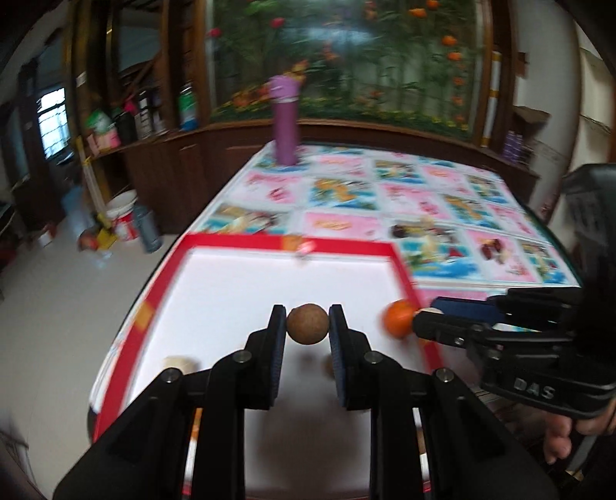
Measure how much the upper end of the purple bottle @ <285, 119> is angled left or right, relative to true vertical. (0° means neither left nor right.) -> 2° left
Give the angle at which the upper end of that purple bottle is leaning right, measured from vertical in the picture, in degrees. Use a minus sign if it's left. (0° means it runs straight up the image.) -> -2
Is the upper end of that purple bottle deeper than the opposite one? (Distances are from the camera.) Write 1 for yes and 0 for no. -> 0
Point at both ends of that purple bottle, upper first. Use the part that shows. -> <284, 75> and <287, 165>
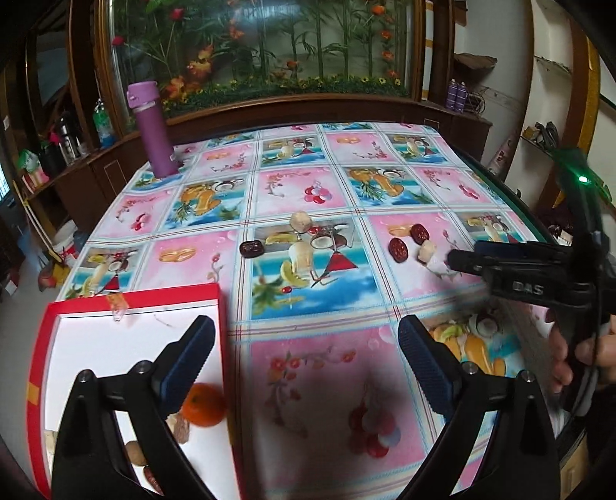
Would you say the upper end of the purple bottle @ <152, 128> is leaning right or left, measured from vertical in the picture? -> Left
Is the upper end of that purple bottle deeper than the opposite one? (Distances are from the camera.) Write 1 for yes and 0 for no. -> 0
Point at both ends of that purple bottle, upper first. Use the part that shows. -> <139, 80> and <169, 177>
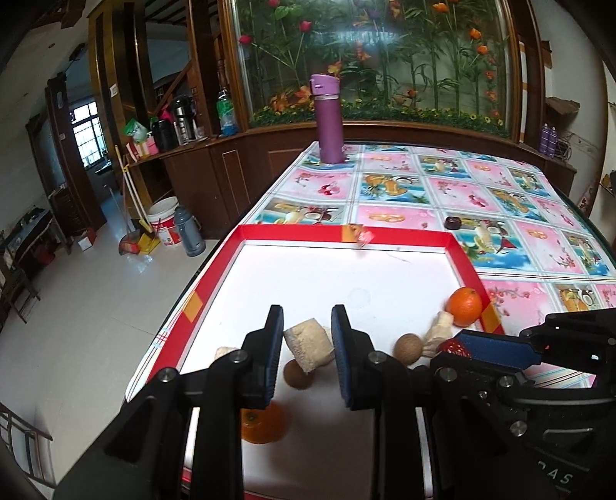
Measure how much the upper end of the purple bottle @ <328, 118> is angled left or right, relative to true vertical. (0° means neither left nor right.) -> 3° left
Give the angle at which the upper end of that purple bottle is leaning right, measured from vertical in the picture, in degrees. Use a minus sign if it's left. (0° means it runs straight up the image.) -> -7
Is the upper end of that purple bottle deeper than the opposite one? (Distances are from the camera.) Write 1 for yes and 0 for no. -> 0
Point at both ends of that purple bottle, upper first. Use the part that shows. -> <322, 73> and <333, 164>
